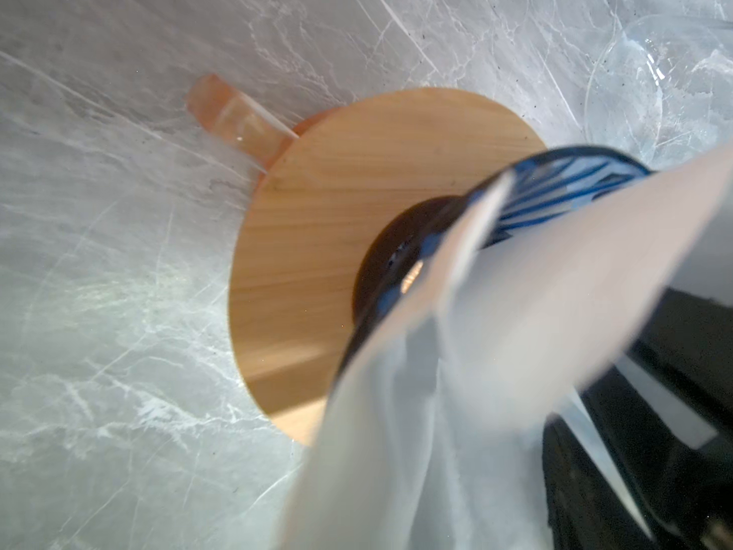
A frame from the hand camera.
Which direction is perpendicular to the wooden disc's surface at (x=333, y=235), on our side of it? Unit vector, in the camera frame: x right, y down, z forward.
(0.25, 0.34, -0.90)

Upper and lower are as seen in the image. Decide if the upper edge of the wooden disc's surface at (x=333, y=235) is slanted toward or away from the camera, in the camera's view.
toward

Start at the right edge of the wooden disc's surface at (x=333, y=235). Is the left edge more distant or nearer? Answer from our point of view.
nearer

